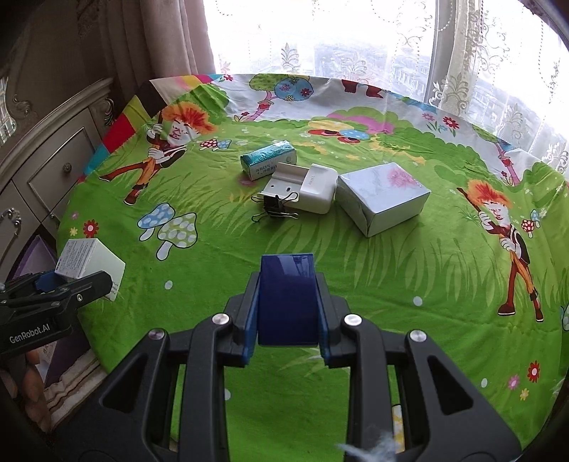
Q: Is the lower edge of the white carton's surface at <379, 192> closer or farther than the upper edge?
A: Closer
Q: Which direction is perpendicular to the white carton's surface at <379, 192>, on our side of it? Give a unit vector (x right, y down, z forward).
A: x=-0.07, y=-0.64, z=-0.76
